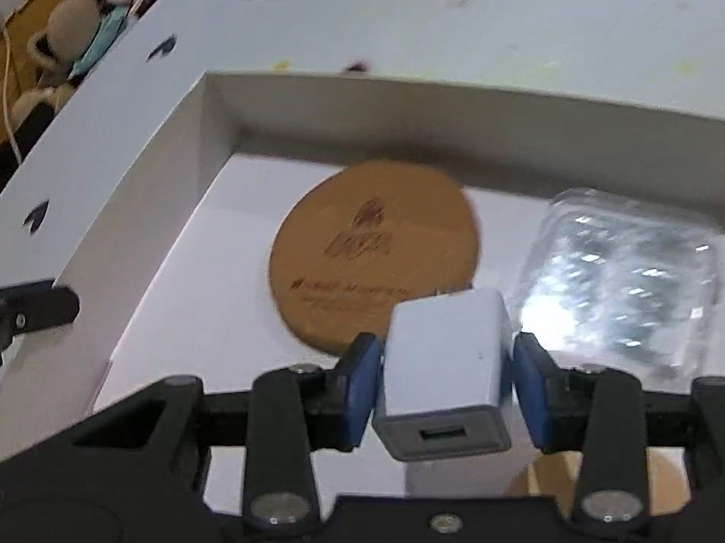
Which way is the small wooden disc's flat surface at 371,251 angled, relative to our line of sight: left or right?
Left
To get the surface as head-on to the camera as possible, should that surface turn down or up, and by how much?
Turn it down by 33°
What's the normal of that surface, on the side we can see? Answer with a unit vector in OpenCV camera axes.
(-0.34, -0.49, -0.80)
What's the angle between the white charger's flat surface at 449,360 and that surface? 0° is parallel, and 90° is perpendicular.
15°
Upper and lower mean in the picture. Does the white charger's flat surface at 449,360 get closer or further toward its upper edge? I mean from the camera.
Further
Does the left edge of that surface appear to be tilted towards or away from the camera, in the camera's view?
Away
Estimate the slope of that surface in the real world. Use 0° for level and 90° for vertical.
15°
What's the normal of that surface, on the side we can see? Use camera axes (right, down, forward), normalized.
(-0.33, -0.70, -0.64)
